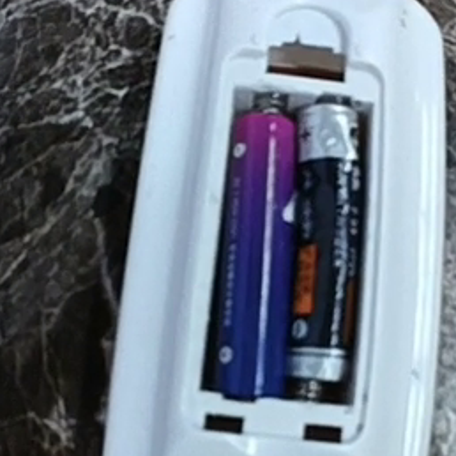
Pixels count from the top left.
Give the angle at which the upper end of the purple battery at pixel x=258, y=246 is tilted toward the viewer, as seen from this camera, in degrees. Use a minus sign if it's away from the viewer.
-15
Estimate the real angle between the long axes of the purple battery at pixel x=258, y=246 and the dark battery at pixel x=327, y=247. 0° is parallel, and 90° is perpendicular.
1 degree
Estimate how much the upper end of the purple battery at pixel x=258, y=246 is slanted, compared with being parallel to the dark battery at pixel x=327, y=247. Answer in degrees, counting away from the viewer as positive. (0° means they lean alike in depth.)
1
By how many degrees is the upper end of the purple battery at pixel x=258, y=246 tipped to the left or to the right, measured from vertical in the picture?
to the right by 3 degrees
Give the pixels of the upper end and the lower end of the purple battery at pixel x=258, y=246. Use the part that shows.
x=266, y=92 and x=250, y=399
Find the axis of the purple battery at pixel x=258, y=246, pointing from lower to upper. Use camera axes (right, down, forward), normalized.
x=0.06, y=-0.96, z=0.27
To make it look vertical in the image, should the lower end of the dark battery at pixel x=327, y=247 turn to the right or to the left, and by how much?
turn it to the right by 1 degree
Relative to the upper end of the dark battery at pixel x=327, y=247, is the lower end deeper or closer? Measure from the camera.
closer
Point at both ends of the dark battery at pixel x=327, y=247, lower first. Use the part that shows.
x=321, y=399 and x=329, y=96
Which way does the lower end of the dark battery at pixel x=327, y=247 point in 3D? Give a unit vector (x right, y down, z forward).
x=-0.06, y=0.97, z=-0.25
